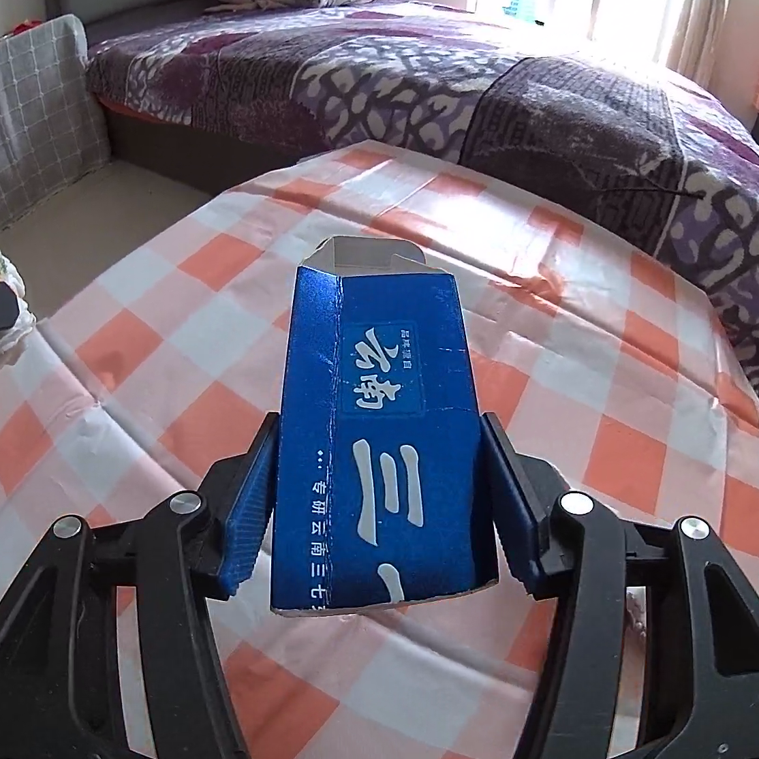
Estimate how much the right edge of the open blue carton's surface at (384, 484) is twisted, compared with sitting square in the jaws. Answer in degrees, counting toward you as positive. -3
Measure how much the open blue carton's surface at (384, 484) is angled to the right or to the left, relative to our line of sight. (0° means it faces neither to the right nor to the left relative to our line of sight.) to the right by 4°
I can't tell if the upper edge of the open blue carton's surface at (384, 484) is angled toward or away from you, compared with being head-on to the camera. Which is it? away from me
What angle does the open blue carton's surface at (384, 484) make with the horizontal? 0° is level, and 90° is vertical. 2°
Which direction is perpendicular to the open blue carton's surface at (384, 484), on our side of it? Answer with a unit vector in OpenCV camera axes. [0.05, -0.51, -0.86]
